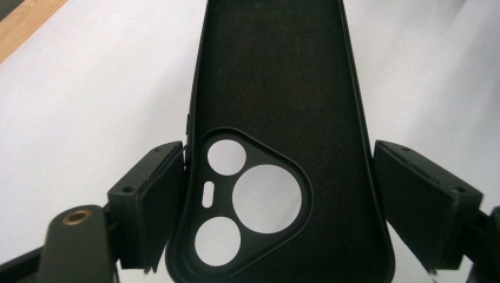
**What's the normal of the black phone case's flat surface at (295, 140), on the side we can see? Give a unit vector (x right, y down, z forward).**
x=-0.10, y=-0.39, z=-0.91

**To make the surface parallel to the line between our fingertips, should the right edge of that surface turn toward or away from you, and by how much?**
turn it 6° away from me

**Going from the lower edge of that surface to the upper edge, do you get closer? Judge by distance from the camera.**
no

